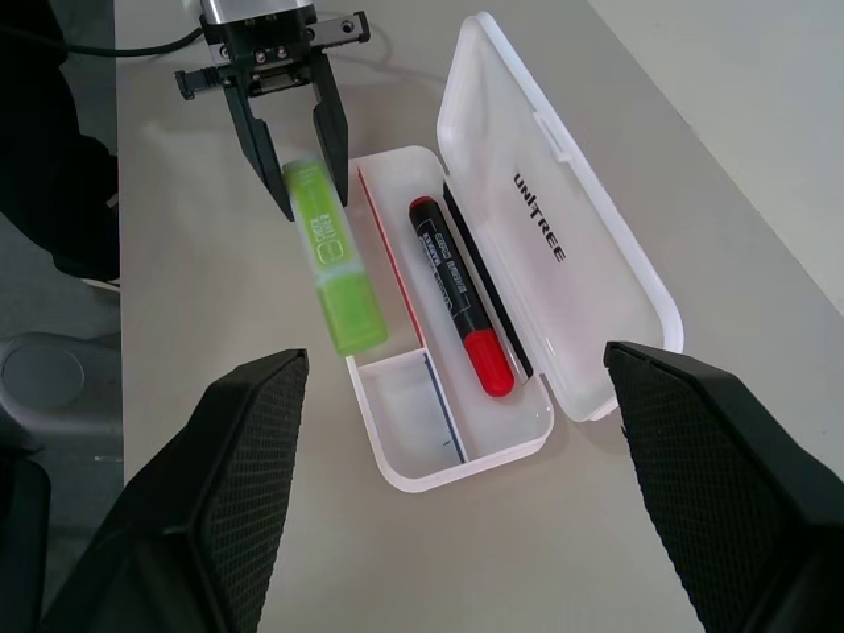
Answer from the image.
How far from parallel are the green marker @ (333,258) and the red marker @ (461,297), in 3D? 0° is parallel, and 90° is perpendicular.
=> 2 deg
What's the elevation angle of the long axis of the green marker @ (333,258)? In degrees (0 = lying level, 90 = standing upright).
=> 4 deg
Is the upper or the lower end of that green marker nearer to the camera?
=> the lower end
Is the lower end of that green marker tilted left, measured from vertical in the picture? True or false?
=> false
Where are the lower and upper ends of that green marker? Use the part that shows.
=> (361,351) and (303,159)
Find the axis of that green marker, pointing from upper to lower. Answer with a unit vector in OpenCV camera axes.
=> (0.32, 0.87, -0.38)
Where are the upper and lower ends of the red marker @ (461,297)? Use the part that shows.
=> (419,198) and (503,396)
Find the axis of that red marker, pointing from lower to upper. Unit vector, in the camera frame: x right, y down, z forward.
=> (-0.32, -0.85, 0.41)
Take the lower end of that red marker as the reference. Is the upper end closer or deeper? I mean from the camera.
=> deeper
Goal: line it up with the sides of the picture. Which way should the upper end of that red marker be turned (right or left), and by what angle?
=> turn it right by 23 deg
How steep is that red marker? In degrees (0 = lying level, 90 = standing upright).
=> 2 deg
